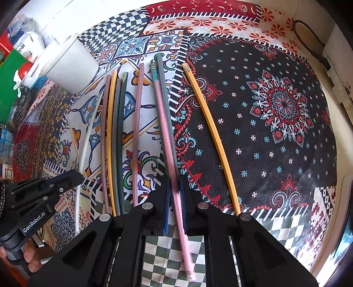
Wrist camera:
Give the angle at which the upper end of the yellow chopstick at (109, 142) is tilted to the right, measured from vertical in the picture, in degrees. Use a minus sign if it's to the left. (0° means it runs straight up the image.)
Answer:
0
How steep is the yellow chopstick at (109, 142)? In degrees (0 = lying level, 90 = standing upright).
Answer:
0°
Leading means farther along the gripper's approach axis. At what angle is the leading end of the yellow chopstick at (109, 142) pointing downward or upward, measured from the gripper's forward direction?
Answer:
up by 61°
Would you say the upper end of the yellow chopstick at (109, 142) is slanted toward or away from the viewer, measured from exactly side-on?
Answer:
away
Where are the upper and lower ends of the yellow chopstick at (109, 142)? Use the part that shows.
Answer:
(115, 69) and (115, 216)
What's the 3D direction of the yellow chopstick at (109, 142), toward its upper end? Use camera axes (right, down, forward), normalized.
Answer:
x=-0.13, y=-0.96, z=0.25
